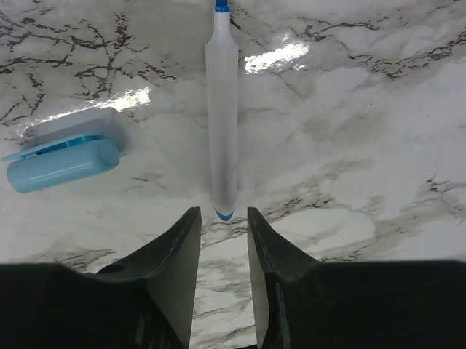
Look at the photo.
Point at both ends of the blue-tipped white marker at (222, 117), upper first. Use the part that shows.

(220, 0) and (224, 220)

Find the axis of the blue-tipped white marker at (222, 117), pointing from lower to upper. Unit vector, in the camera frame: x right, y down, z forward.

x=0.00, y=-0.79, z=-0.61

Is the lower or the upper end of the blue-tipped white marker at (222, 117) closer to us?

upper

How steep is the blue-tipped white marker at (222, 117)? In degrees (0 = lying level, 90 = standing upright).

1 deg

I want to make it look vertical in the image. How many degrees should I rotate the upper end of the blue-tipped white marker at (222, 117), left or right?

turn it right by 1 deg

